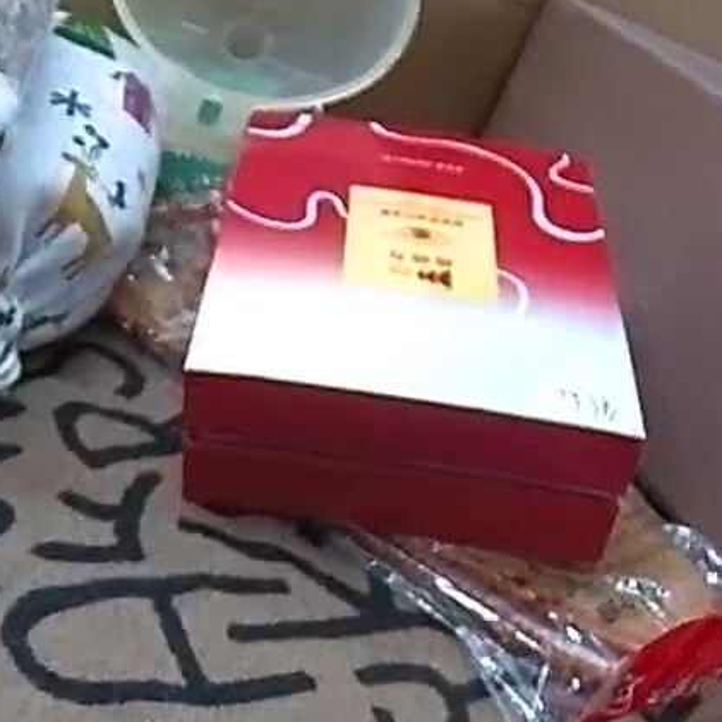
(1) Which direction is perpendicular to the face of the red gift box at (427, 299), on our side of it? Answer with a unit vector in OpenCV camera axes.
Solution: (0.12, -0.80, -0.59)
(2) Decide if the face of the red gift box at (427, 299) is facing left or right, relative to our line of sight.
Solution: right
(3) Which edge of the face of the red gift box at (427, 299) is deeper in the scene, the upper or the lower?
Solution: upper
